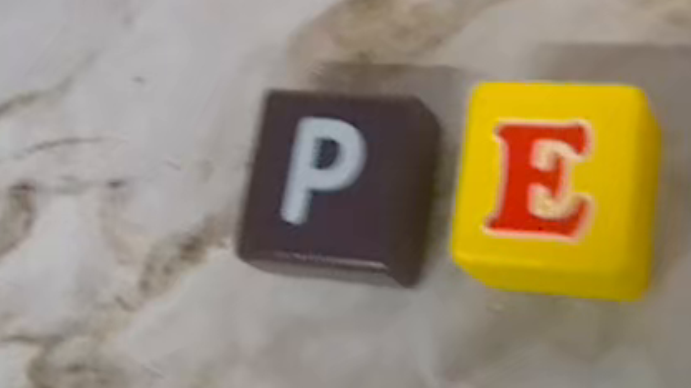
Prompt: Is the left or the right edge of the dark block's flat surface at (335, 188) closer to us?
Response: the right edge

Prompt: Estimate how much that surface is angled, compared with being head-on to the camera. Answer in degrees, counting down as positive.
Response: -18

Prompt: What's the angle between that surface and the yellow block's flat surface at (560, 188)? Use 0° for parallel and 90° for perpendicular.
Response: 1 deg

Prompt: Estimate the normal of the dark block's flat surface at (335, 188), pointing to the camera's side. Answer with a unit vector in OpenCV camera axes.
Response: (-0.41, -0.27, -0.87)

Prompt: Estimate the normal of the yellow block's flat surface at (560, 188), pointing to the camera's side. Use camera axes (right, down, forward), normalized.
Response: (-0.40, -0.27, -0.88)

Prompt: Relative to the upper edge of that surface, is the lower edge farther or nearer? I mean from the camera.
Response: nearer

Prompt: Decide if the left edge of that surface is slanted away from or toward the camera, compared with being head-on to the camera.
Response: away from the camera

